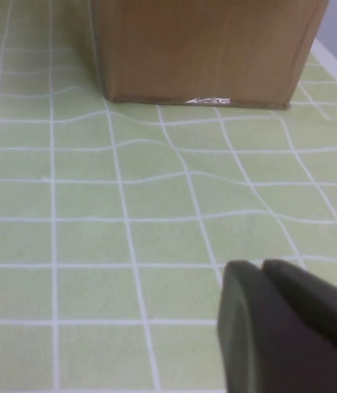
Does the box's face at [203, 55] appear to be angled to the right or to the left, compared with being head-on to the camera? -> right
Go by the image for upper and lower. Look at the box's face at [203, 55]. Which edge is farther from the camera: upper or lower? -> lower
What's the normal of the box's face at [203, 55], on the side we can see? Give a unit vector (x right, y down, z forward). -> (0.12, 0.64, -0.76)
